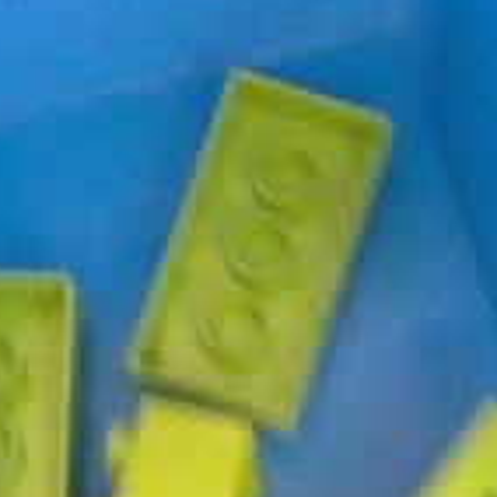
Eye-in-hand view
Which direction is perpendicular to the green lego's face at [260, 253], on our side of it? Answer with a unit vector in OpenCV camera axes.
(-0.02, -0.44, -0.90)
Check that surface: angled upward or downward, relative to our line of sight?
Up
